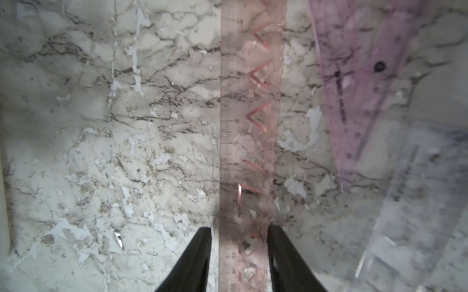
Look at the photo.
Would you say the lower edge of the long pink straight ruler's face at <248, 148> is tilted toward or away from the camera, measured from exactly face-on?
Away

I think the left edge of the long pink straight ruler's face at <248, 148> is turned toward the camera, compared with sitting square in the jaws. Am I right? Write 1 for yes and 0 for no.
0

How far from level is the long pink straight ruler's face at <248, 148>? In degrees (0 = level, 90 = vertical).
0°

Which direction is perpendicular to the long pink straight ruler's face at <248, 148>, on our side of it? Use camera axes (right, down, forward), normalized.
x=-0.22, y=0.18, z=-0.96

